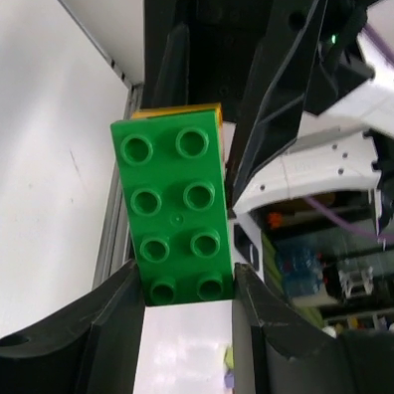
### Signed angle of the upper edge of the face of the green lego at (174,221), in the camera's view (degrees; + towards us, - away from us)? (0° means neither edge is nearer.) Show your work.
Normal (right, down, forward): (0.02, 0.27, -0.96)
Result: 19

